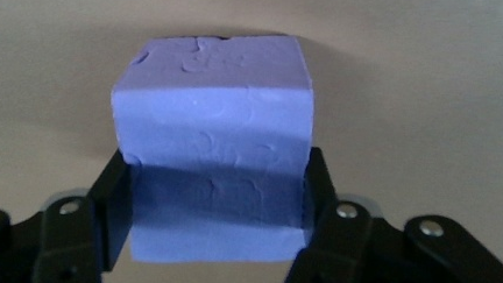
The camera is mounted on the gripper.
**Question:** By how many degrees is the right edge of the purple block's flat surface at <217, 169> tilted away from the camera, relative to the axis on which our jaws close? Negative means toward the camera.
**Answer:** 0

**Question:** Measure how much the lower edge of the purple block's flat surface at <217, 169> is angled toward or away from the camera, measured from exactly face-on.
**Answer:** 31° away.

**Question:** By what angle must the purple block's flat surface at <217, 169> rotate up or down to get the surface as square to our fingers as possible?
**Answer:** Turn it 6° up.

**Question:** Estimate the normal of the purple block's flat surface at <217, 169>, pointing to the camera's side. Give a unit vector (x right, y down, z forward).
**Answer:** x=0.00, y=0.46, z=-0.89

